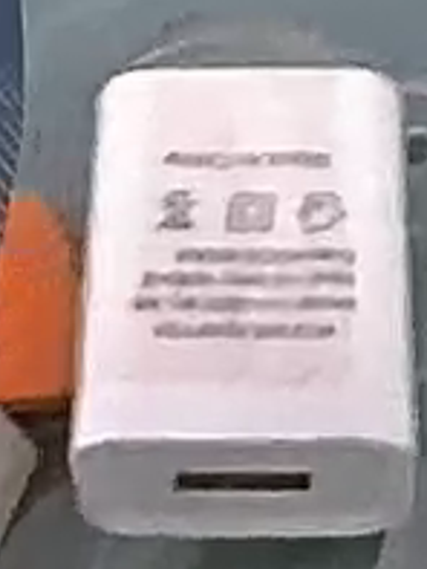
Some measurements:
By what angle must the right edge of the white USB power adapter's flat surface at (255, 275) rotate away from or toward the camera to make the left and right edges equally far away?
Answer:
turn it 4 degrees away from the camera
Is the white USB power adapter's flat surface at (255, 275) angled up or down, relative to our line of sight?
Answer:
up
